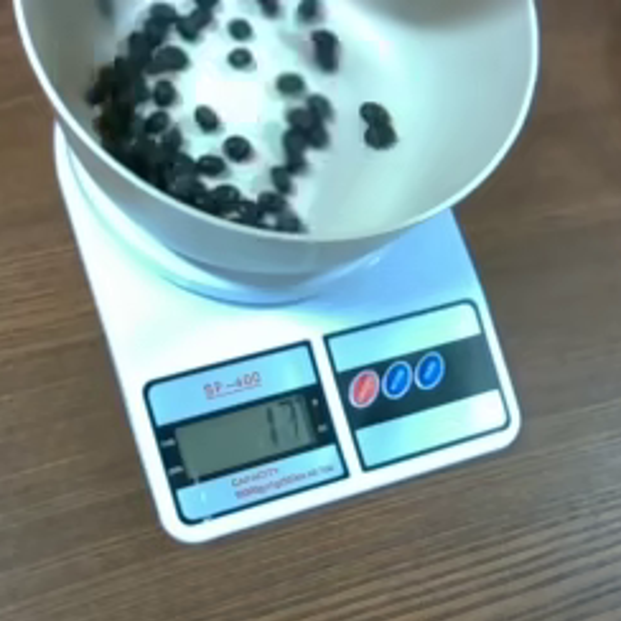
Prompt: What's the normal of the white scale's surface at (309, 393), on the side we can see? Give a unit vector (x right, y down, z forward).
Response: x=0.26, y=-0.27, z=-0.93

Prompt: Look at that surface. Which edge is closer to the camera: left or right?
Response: left

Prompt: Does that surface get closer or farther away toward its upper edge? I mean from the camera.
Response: farther away

